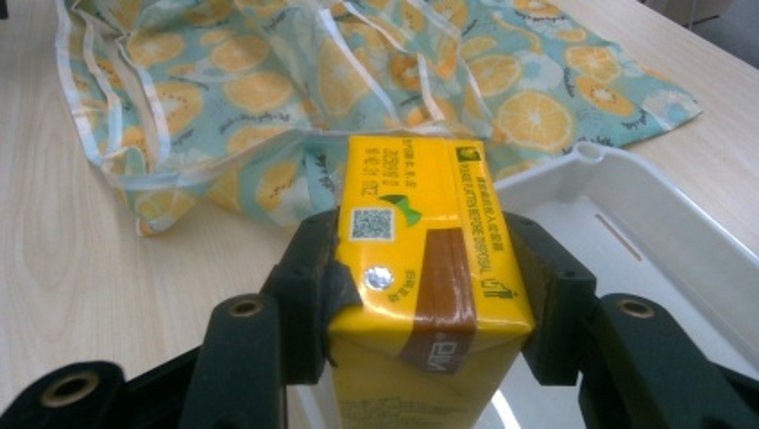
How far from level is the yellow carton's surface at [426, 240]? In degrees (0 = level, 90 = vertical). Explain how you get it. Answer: Normal (right, down, forward): x=0.08, y=-0.67, z=-0.74
Up: x=0.03, y=-0.57, z=-0.82
Result: 8°
